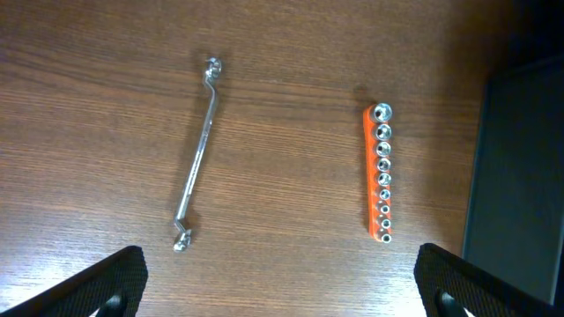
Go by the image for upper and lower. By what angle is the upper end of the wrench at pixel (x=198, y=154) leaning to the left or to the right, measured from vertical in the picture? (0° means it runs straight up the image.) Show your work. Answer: Ends: upper (x=223, y=60); lower (x=172, y=251)
Result: Right by 15°.
